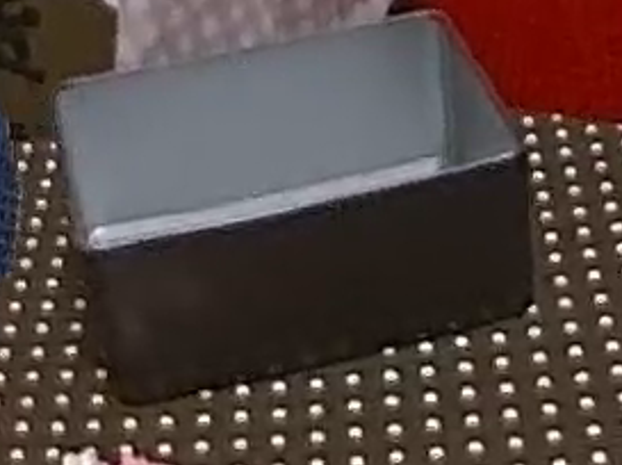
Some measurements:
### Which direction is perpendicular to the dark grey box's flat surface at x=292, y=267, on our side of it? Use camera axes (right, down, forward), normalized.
[0.24, 0.59, -0.77]

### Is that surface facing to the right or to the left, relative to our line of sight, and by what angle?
right by 17 degrees

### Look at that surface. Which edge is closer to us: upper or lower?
upper

